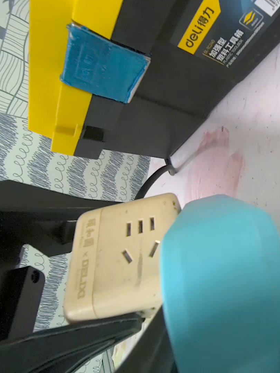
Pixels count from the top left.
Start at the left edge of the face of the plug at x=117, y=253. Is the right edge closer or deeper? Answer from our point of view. Closer.
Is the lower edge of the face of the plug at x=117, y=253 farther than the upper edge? No.
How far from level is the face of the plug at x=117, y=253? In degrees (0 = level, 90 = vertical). 54°.
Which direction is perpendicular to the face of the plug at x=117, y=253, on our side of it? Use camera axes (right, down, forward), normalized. (-0.32, -0.55, -0.77)
